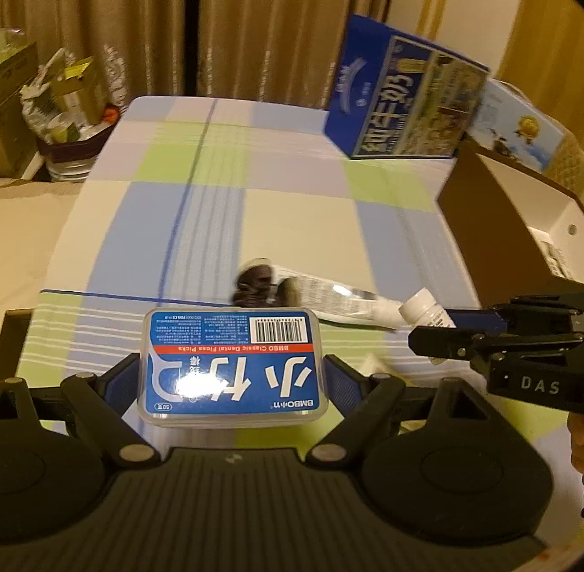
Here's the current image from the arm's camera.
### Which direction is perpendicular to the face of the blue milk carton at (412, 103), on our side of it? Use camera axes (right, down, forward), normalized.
[0.40, 0.80, -0.45]

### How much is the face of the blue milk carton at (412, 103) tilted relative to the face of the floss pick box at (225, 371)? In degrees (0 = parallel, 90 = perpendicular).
87 degrees

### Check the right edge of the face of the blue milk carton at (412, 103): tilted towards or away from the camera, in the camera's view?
away from the camera

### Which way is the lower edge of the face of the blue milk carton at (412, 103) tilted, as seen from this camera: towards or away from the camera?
away from the camera

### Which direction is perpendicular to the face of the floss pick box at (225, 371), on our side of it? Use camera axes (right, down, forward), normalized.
[0.18, -0.51, -0.84]

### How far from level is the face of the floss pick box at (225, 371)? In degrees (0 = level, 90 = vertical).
5 degrees

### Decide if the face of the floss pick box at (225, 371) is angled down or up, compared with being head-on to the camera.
up

